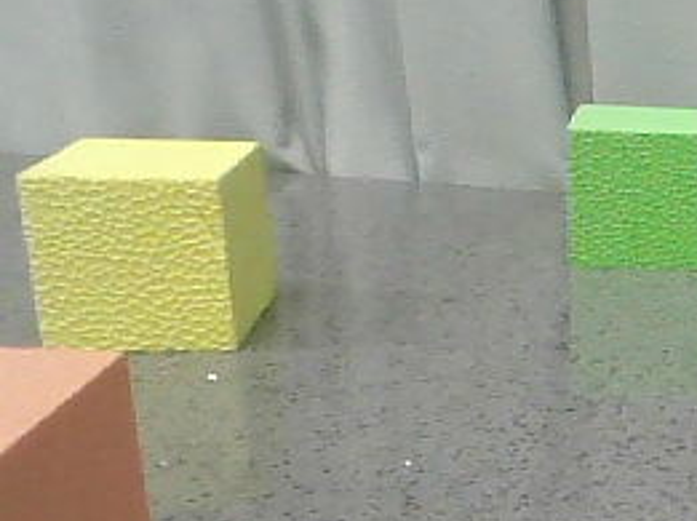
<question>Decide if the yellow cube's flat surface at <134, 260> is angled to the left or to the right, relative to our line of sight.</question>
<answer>to the left</answer>
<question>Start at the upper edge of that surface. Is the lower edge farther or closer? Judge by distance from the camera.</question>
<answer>farther</answer>
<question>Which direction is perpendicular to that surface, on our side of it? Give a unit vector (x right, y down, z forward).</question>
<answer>[-0.13, 0.28, -0.95]</answer>
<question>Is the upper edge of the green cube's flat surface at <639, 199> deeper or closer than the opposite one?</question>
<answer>closer</answer>
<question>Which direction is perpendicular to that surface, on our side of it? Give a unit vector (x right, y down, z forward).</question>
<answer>[-0.22, 0.30, -0.93]</answer>
